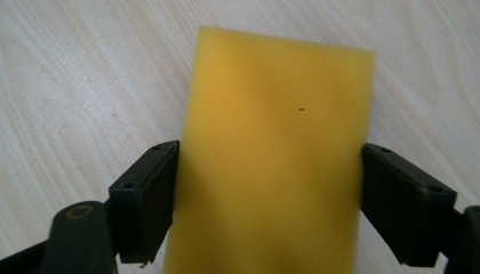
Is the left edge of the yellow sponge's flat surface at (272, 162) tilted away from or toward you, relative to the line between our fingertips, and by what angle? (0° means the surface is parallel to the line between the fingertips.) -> Toward by 1 degree.
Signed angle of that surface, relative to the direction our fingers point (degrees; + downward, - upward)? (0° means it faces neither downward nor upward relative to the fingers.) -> -21
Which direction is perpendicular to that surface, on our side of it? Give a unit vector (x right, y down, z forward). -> [0.02, -0.06, -1.00]
